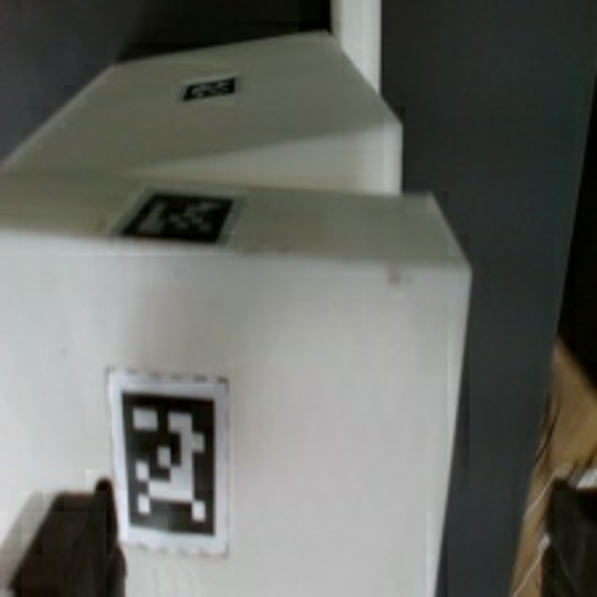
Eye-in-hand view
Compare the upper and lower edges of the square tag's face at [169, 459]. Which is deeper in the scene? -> lower
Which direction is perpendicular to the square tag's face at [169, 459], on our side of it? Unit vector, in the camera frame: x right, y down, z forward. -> (-0.03, 0.36, -0.93)
